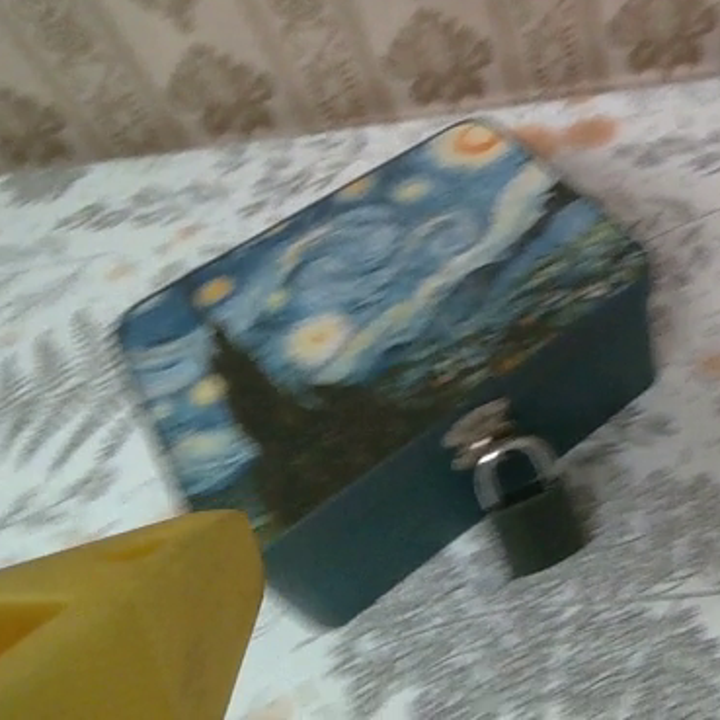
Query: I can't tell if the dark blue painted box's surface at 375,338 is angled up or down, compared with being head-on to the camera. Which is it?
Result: Up
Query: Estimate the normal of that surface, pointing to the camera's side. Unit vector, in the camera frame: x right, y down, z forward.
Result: (-0.34, -0.56, -0.76)
